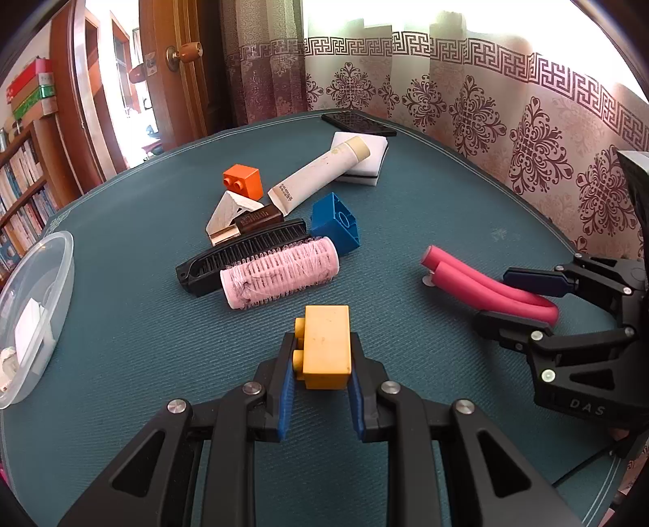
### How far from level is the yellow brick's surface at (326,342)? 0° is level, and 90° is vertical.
3°

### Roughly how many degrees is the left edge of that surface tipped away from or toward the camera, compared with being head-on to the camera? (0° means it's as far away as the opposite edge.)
3° toward

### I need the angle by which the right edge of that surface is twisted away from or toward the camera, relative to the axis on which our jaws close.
0°

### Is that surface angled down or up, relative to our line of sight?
Up

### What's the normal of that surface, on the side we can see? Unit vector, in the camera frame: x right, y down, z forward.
[0.03, -0.65, -0.76]

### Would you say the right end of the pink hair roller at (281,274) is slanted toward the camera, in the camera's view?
No

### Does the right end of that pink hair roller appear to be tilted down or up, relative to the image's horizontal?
Up

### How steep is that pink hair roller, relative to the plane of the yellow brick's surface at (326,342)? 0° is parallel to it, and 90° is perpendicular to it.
0°

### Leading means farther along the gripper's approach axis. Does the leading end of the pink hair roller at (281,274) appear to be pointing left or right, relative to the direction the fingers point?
Right

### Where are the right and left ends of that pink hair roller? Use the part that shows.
(337,255) and (224,294)

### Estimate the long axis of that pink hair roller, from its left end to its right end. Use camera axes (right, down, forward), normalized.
[0.90, -0.31, 0.31]

